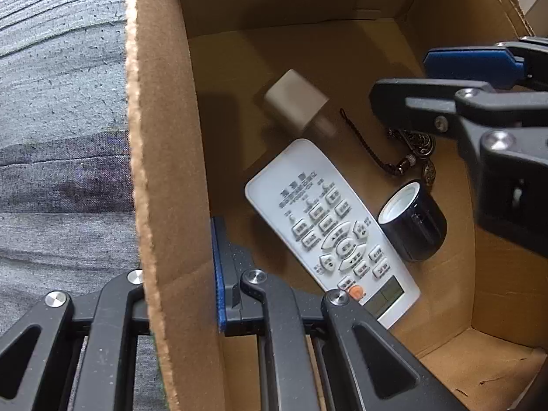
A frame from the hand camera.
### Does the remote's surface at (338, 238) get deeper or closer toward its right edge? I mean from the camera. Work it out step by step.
Normal (right, down, forward): [0.20, 0.01, -0.98]
Result: deeper

